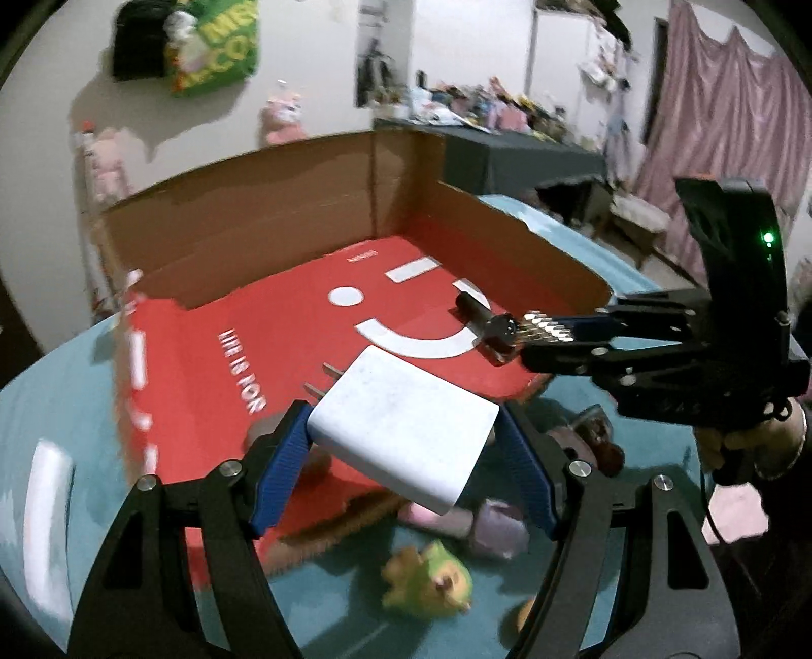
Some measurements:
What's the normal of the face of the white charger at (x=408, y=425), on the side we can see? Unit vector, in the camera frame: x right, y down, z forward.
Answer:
[0.09, -0.64, -0.77]
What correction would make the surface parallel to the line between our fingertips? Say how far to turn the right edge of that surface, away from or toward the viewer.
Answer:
Turn it toward the viewer by 4°.
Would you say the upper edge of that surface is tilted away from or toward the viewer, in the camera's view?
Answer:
Away.
